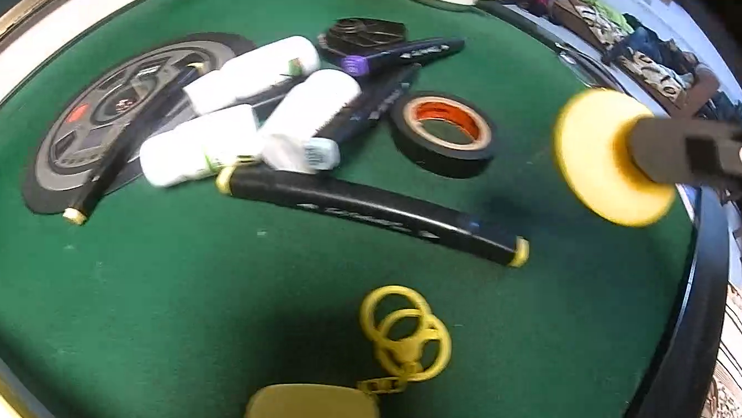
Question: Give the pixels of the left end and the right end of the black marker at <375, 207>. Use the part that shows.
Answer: <217, 179> and <527, 258>

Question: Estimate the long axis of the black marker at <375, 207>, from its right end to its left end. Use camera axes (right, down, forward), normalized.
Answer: [-0.97, -0.23, 0.07]

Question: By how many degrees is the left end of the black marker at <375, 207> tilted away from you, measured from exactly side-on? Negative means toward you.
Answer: 4

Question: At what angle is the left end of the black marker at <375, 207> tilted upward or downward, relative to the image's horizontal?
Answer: 14° up

